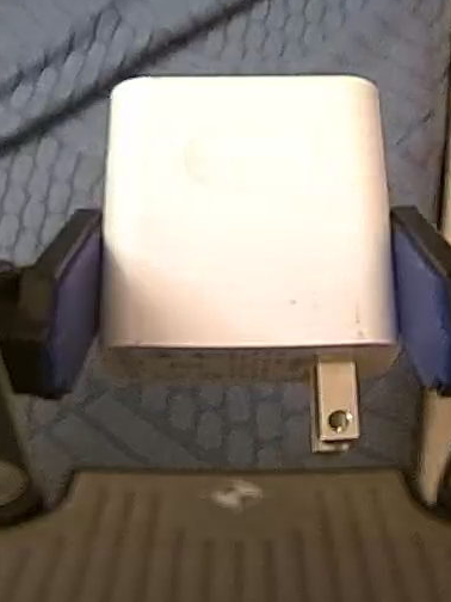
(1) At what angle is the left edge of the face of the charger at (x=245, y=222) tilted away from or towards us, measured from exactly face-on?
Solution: away from us by 2°
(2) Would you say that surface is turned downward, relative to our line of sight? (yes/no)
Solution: no
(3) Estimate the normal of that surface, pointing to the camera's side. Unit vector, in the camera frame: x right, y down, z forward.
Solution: (-0.05, -0.30, -0.95)
